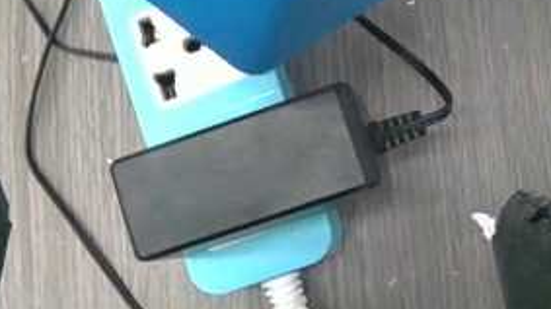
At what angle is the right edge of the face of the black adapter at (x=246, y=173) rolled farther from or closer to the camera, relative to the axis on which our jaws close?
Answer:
10 degrees closer to the camera
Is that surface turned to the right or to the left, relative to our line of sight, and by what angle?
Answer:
11 degrees to the left
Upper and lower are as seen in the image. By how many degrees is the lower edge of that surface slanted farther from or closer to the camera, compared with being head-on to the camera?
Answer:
2 degrees closer to the camera
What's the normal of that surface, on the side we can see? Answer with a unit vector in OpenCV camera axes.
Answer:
[-0.16, -0.05, -0.99]
